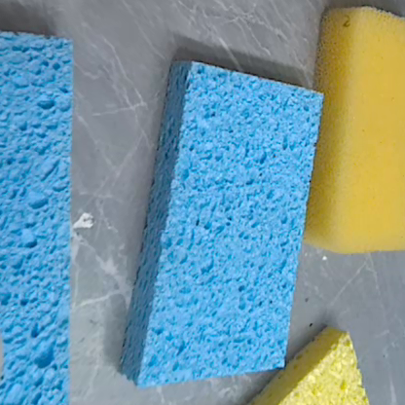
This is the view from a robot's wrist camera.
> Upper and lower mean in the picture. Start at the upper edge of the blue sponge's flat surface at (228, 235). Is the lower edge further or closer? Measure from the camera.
further
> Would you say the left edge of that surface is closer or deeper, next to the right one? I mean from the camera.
closer
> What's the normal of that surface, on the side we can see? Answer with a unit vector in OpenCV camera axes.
[0.57, 0.18, -0.80]
